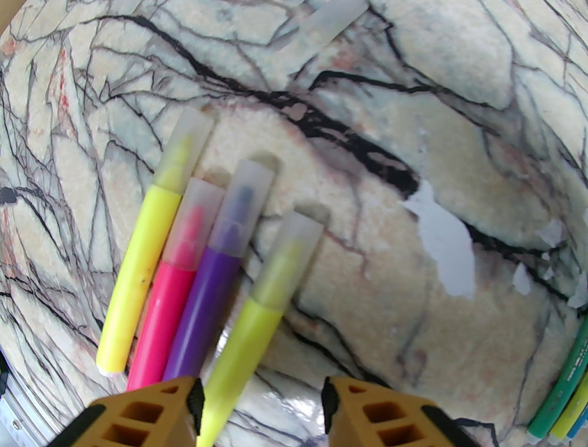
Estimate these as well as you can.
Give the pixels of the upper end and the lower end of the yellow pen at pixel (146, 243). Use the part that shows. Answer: (201, 111) and (108, 376)
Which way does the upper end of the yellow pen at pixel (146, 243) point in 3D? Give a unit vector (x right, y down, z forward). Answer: x=0.37, y=-0.93, z=0.05
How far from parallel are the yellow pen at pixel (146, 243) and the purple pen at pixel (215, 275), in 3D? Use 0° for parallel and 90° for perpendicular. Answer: 2 degrees
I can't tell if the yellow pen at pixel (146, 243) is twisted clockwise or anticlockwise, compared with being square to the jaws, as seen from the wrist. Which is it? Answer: Clockwise
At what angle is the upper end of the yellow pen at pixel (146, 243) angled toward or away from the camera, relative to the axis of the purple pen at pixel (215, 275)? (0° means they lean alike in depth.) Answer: 1 degree toward
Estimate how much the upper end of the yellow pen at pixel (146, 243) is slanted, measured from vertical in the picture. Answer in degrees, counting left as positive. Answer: -19
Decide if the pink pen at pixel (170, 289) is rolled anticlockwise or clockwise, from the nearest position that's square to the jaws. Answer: Clockwise
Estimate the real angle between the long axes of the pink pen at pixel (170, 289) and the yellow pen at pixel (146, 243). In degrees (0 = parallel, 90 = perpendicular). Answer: 2 degrees
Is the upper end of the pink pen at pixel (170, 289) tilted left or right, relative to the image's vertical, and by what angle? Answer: 17 degrees right
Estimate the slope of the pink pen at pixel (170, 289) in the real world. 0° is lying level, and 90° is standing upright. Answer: 1 degree
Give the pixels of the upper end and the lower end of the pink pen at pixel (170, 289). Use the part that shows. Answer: (207, 182) and (141, 395)
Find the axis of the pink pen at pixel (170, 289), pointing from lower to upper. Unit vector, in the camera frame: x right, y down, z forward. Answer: x=0.34, y=-0.94, z=0.04
